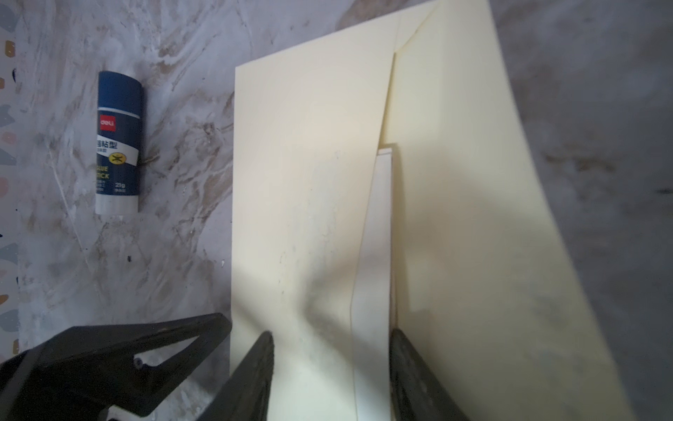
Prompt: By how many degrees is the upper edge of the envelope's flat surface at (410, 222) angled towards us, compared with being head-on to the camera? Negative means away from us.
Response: 4

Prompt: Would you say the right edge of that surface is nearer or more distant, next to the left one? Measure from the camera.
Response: Nearer

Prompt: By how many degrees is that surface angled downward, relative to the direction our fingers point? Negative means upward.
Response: -26

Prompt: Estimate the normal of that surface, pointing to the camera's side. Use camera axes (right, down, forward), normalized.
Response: x=-0.44, y=0.03, z=-0.90

